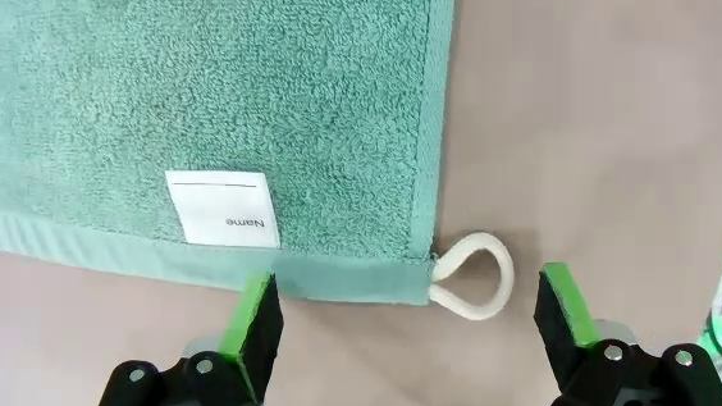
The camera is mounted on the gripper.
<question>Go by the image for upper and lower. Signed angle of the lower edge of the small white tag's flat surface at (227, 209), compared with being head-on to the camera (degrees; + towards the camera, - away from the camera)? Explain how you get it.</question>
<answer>Normal (right, down, forward): x=-0.03, y=0.36, z=-0.93
Result: -23</answer>
